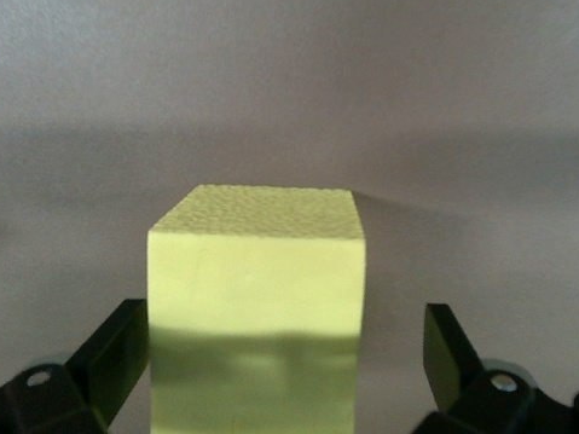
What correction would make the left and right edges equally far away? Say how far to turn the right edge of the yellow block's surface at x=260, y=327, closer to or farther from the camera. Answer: Turn it 7 deg farther from the camera
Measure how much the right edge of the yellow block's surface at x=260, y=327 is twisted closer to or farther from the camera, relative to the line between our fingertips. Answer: 0 deg
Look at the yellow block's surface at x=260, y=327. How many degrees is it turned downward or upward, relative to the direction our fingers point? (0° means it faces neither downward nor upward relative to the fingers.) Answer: 4 deg down
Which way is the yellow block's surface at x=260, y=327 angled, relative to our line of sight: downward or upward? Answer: Down
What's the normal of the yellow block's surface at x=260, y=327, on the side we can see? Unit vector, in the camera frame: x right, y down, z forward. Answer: [-0.06, 0.29, -0.95]
